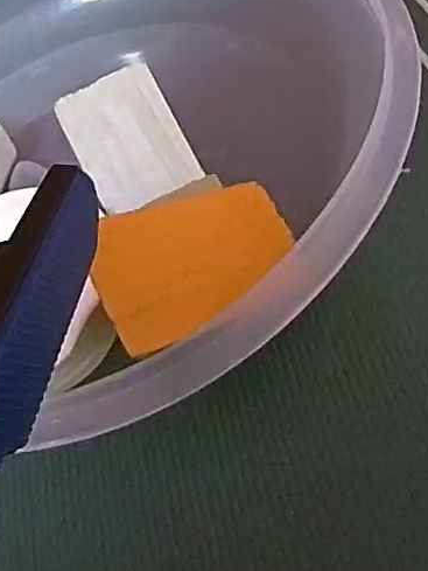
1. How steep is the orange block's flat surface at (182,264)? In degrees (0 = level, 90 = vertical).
16°
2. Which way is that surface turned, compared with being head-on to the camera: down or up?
Up
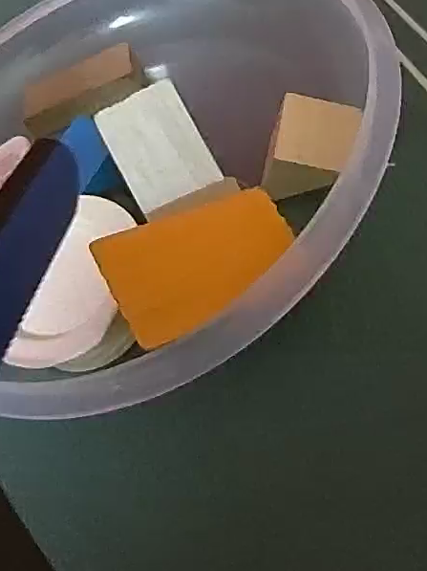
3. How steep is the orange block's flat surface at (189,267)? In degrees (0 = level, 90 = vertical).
21°
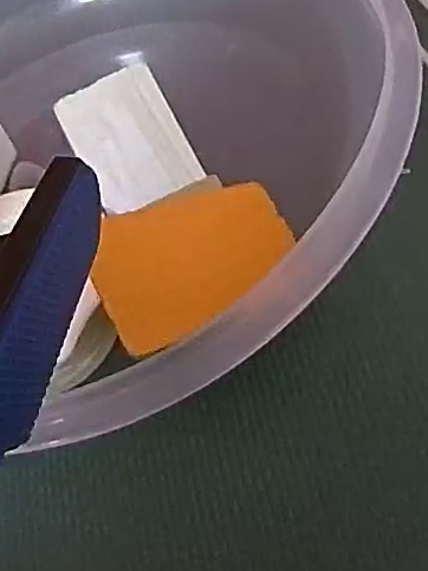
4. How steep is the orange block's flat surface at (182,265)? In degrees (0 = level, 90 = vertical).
23°
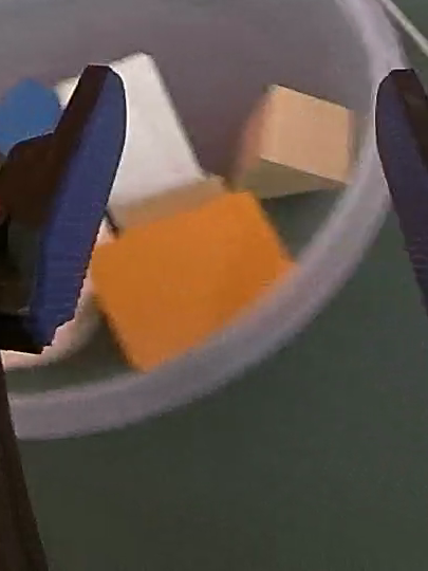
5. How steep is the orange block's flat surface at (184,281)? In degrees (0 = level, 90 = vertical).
21°
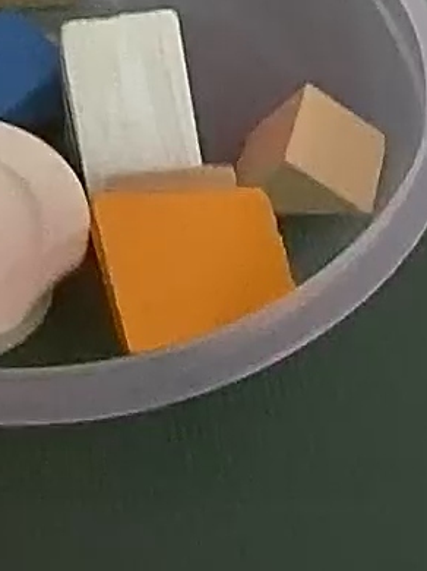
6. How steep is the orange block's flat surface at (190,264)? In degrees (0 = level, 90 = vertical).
15°
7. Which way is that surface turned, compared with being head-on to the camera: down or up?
Up
